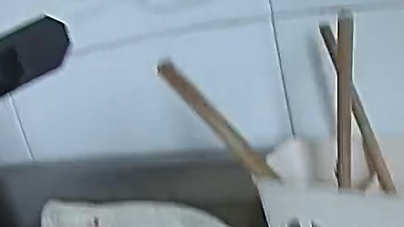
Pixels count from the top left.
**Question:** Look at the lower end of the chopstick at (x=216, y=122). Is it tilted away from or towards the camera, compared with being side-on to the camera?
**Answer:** Away

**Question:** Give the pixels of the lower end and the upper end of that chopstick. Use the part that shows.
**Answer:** (x=273, y=182) and (x=160, y=62)

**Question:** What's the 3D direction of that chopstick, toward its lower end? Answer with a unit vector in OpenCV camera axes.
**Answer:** (0.67, 0.70, 0.24)

